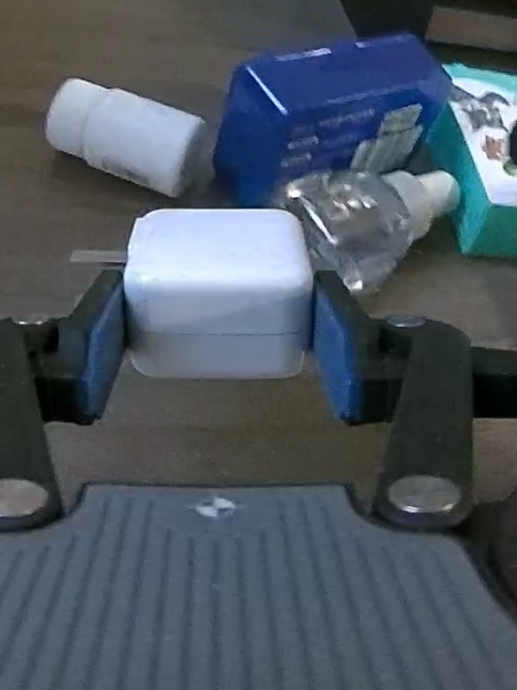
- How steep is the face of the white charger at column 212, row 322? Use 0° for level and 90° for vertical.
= 69°
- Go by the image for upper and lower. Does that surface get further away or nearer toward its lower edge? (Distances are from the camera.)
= Further away
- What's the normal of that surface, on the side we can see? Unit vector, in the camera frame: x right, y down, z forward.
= x=-0.02, y=0.55, z=-0.83
